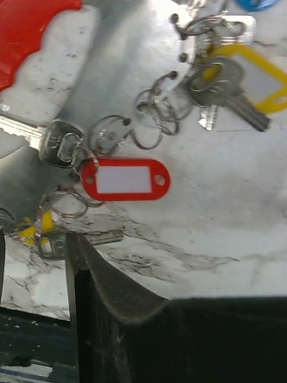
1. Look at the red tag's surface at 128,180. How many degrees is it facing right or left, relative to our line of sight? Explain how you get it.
Normal (right, down, forward): (0.35, -0.06, -0.94)
Result: Right by 18°.
